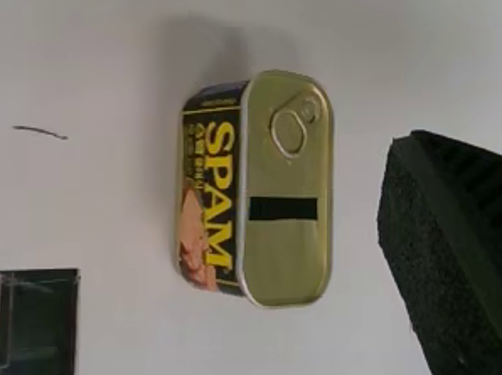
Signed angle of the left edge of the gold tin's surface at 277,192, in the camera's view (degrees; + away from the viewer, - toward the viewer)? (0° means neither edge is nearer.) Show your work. Normal (right, down, forward): x=0.62, y=0.04, z=-0.78
Result: -41
